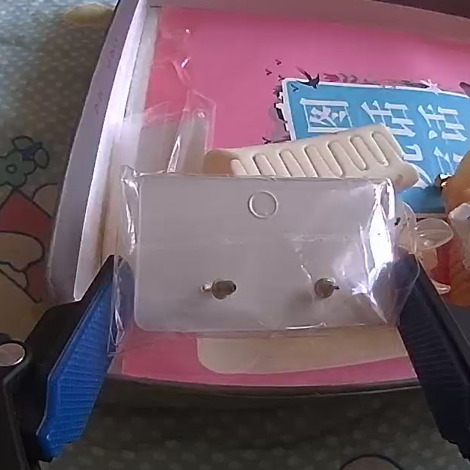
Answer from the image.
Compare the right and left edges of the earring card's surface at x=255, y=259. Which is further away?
Right
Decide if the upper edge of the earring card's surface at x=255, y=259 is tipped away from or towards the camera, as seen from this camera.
Away
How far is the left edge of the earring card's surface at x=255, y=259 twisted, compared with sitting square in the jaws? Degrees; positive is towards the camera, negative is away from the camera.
9
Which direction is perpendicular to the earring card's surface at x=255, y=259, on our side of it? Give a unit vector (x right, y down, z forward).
(0.12, -0.28, -0.95)
